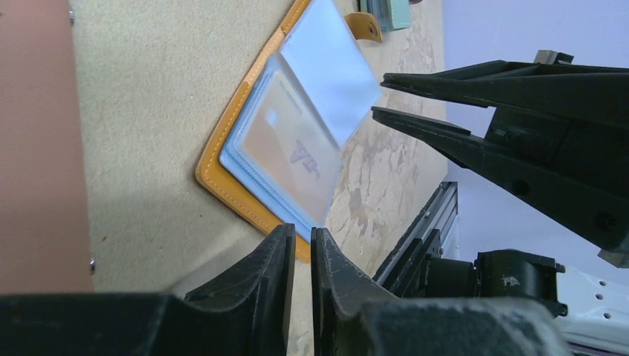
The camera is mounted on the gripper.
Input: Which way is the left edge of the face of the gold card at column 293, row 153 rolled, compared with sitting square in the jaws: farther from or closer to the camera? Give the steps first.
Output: Normal (right, down, forward): x=0.84, y=0.00, z=-0.54
Line between the fingertips: x=1.00, y=0.01, z=-0.01
Result: Closer
